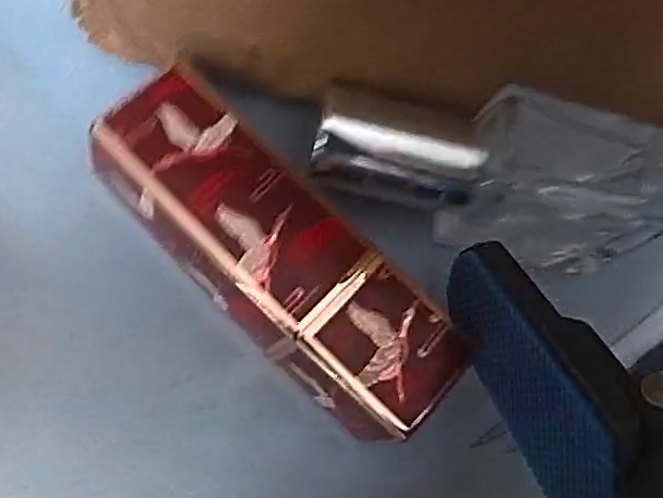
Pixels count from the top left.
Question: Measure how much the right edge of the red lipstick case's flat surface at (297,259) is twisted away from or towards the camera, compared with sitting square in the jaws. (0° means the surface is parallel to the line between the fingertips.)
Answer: away by 1 deg

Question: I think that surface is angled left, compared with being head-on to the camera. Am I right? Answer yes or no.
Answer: no

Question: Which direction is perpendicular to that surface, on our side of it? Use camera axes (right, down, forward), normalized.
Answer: [0.25, -0.27, -0.93]

